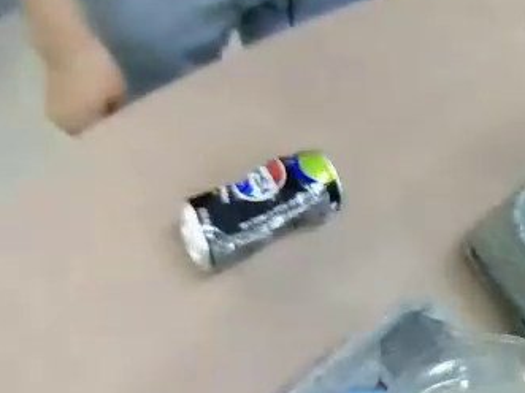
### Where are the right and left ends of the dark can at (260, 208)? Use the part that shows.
(336, 170) and (185, 247)

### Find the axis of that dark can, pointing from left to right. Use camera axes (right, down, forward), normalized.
[0.86, -0.42, 0.30]

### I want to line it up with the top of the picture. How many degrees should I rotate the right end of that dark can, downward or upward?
turn it 27 degrees down

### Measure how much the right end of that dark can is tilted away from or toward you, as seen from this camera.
17 degrees away

